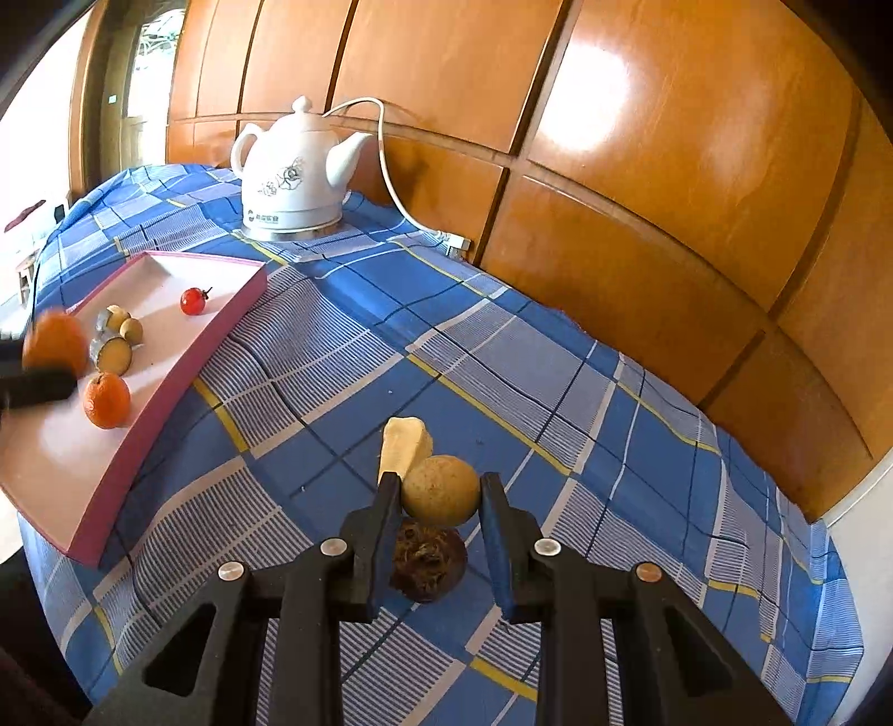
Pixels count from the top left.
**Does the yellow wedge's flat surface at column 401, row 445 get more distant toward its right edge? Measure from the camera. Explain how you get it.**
Normal (right, down, forward): x=-0.53, y=-0.61, z=-0.59
Result: No.

